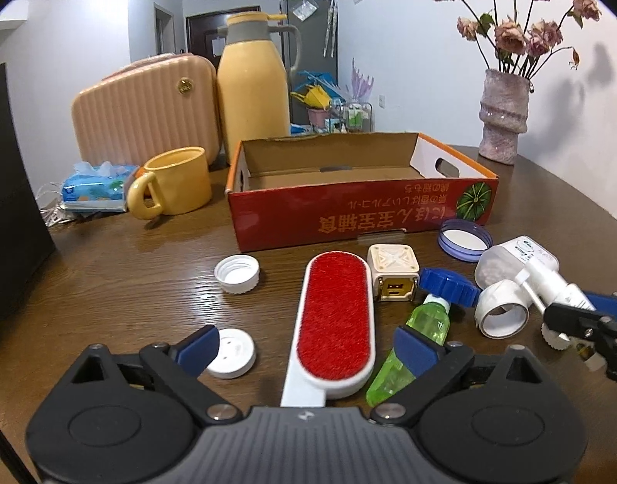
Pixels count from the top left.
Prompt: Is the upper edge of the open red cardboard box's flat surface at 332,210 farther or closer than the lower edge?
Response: closer

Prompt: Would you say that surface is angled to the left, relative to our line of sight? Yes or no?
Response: no

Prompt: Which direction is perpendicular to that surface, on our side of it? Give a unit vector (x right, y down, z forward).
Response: [0.16, 0.59, -0.79]

